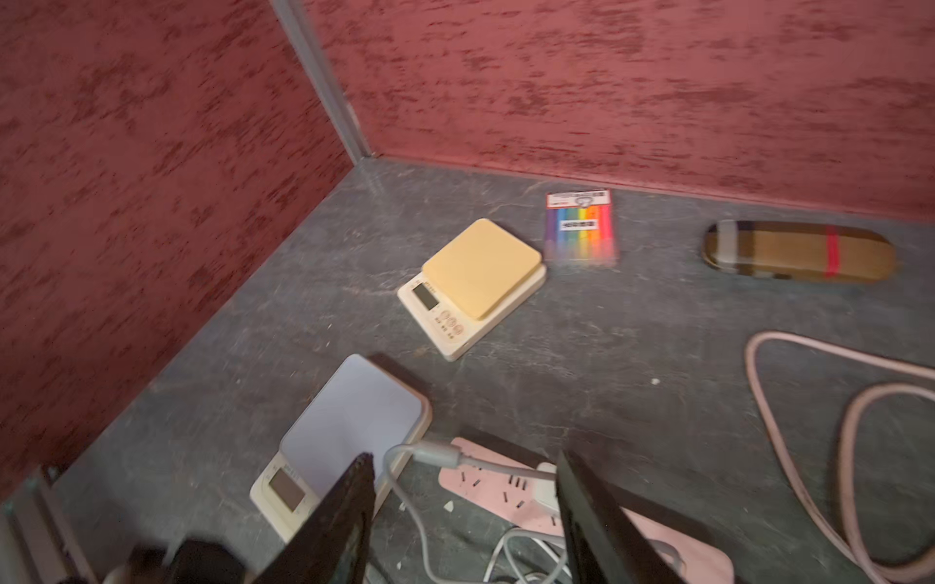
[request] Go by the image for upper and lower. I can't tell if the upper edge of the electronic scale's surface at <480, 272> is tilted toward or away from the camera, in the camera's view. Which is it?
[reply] away
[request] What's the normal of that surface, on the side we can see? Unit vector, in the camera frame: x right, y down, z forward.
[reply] (-0.22, -0.57, -0.79)
